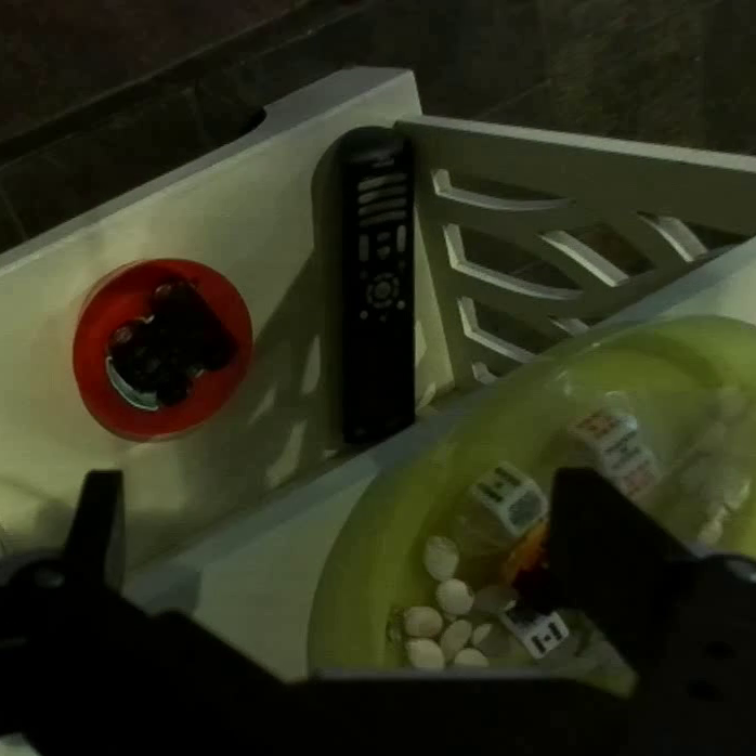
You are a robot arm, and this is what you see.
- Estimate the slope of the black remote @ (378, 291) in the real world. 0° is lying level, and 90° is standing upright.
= 2 degrees
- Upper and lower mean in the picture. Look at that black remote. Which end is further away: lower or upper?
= lower
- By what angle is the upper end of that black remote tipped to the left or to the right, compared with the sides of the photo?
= left by 1 degree
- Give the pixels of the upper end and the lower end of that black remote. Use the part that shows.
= (376, 126) and (380, 449)
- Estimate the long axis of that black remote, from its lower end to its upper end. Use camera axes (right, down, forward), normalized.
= (-0.01, -0.86, -0.50)
